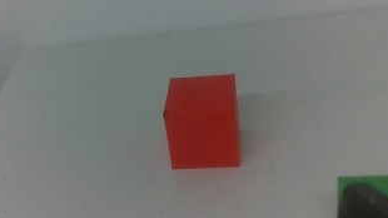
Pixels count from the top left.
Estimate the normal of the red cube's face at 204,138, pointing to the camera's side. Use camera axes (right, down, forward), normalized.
(-0.03, 0.56, -0.82)
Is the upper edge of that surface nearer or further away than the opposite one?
Nearer.
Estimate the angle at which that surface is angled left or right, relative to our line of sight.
Left by 1 deg.
